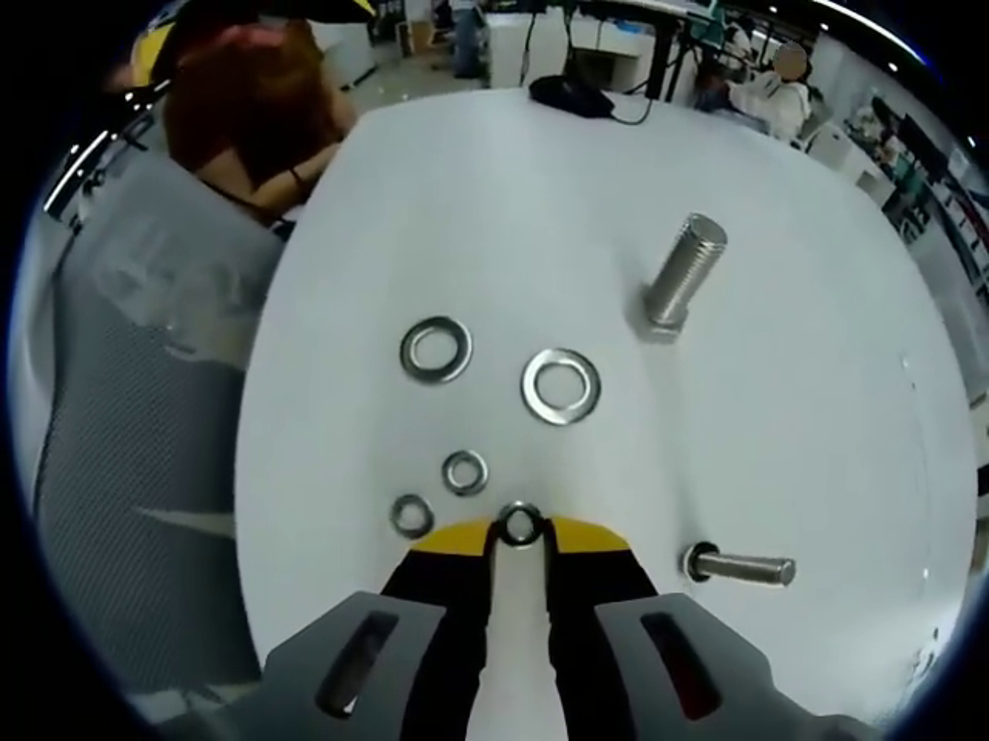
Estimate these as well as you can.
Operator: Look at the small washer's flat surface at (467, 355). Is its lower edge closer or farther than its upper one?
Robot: Closer
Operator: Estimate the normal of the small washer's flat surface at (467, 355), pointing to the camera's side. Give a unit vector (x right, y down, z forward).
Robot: [-0.07, -0.42, -0.90]
